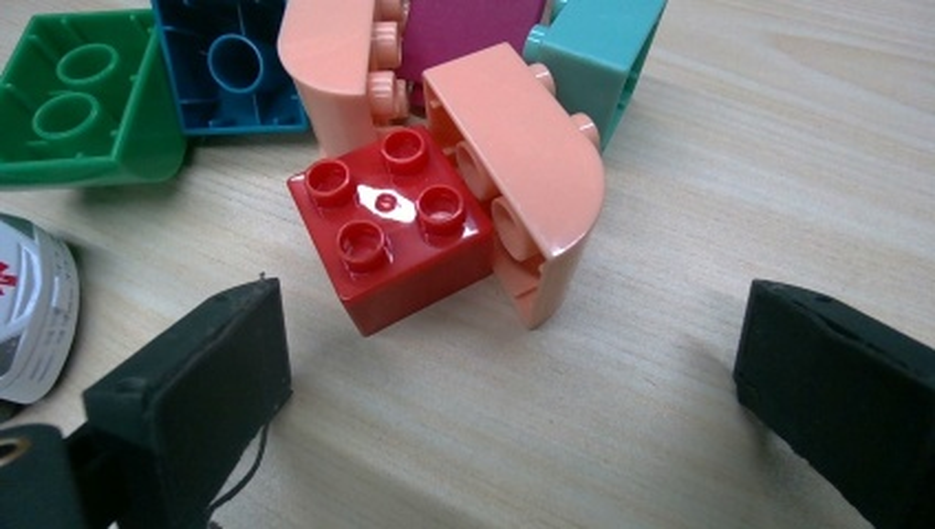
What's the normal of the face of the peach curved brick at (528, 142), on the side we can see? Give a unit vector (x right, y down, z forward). [-0.02, -0.46, -0.89]
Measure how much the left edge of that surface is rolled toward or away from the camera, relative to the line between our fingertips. away by 2°
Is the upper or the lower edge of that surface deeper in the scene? upper
